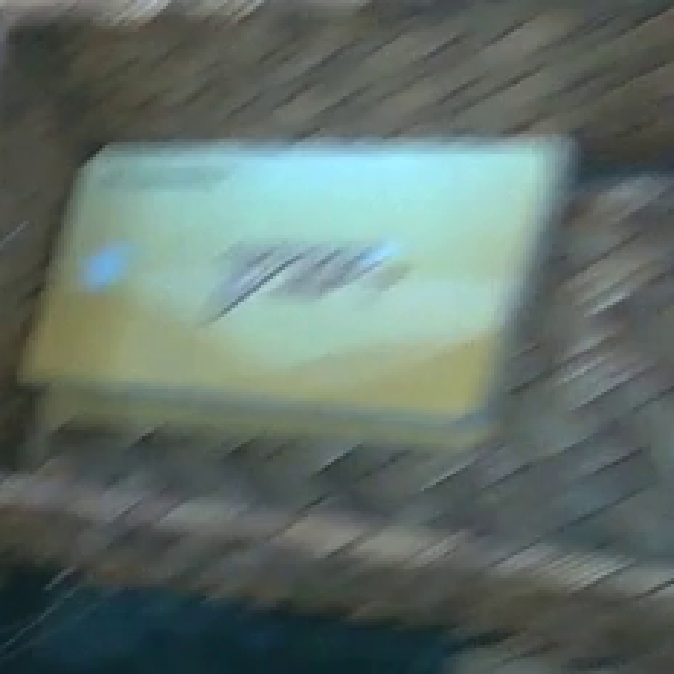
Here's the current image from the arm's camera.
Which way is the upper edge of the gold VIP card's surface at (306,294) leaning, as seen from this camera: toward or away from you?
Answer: Away from me
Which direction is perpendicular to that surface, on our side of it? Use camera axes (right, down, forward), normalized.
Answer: [-0.09, -0.33, -0.94]
